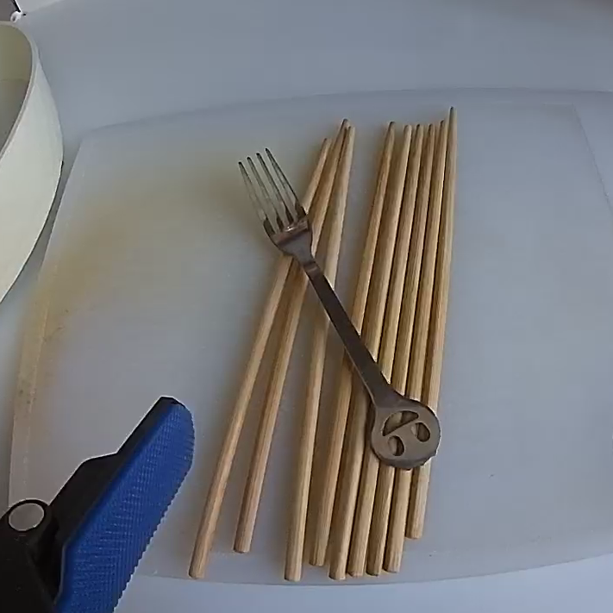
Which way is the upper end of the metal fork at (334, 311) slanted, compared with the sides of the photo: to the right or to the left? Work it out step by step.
Ends: upper (252, 155); lower (422, 463)
Result: to the left
